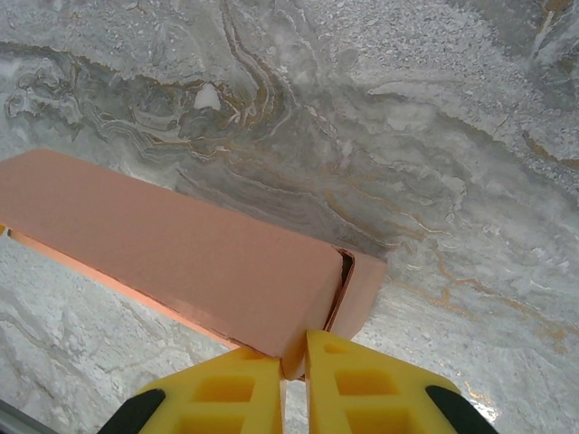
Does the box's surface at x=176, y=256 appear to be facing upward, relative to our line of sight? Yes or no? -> yes
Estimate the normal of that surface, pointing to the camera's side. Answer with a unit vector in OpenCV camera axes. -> (-0.01, -0.76, -0.65)
